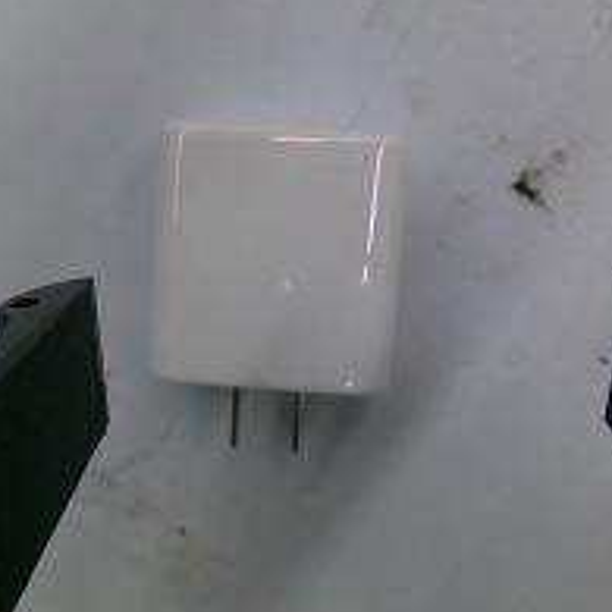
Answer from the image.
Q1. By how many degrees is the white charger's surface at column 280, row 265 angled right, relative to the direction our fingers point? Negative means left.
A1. -2

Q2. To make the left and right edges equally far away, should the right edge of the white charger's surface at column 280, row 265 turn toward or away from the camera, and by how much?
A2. Turn it away from the camera by 4 deg

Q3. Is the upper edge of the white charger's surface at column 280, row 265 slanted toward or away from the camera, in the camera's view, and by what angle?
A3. 0 deg

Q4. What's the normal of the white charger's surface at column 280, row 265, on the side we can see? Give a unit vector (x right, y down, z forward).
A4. [-0.03, 0.07, -1.00]

